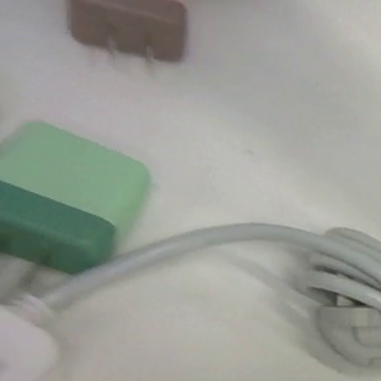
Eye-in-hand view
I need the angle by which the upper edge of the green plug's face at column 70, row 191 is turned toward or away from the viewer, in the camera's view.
35° away from the viewer
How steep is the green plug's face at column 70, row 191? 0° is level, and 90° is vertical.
3°
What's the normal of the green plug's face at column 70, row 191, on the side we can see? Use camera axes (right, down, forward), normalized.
x=0.14, y=-0.59, z=-0.80
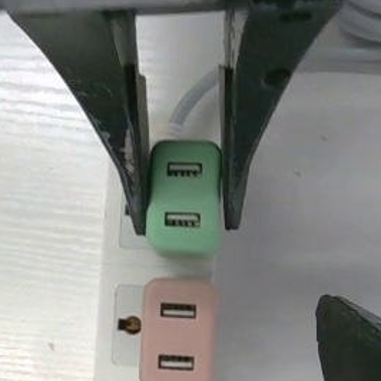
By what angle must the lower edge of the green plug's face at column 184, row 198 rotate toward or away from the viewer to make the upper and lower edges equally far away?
Turn it 8° away from the viewer
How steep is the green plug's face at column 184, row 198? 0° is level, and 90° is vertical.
2°
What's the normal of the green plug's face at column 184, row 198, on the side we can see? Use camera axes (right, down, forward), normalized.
x=-0.05, y=-0.15, z=-0.99
